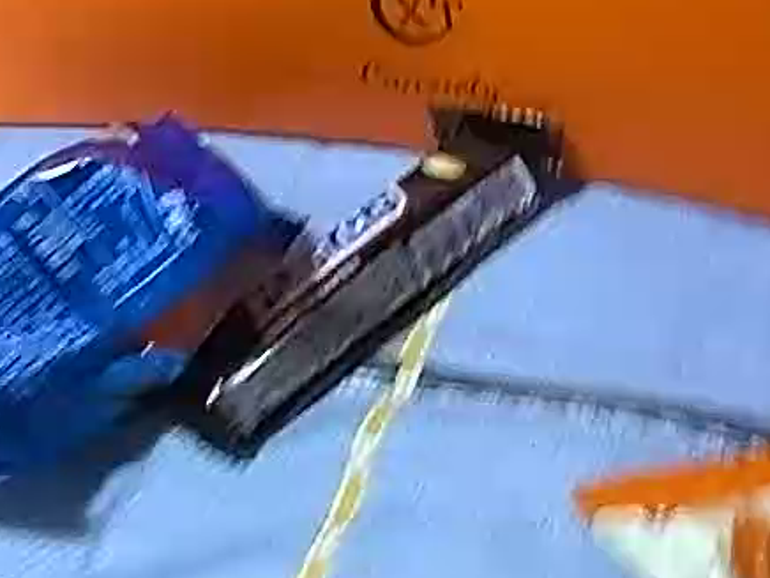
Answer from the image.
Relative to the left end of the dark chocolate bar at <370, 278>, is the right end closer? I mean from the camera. no
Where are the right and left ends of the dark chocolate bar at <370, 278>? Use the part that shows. <549, 121> and <196, 443>
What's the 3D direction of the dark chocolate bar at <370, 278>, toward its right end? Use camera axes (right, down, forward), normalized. [0.67, -0.64, 0.38]
